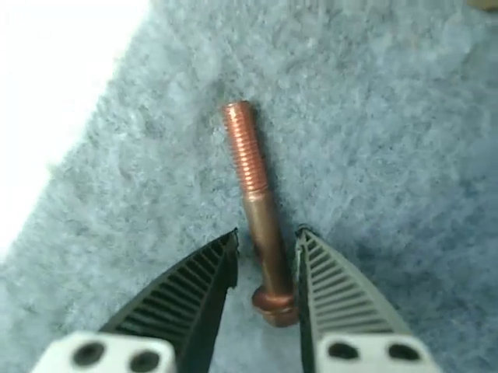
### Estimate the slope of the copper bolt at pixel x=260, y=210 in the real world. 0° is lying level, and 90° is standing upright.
6°

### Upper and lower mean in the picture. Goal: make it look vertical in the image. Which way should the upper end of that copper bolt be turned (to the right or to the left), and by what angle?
turn it right by 12°

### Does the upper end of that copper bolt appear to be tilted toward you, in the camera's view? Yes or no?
yes

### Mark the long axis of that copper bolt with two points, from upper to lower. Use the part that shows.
x=237, y=101 and x=284, y=326

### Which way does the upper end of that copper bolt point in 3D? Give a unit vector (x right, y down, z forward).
[-0.20, -0.95, -0.22]

